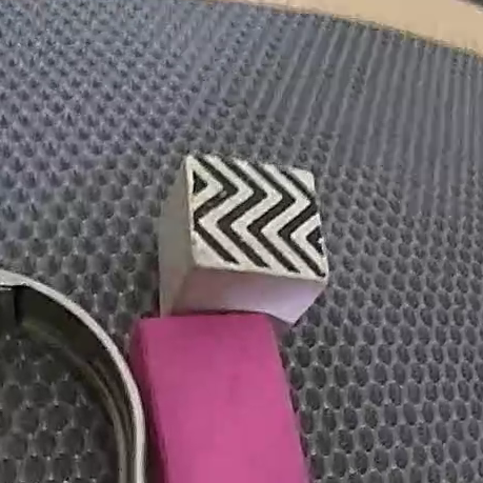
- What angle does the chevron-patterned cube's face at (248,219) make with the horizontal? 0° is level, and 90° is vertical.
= 9 degrees
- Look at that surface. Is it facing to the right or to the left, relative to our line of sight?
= to the right
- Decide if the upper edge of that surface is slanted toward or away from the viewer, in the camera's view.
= away from the viewer
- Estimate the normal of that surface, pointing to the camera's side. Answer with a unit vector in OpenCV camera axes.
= (0.23, -0.65, -0.73)
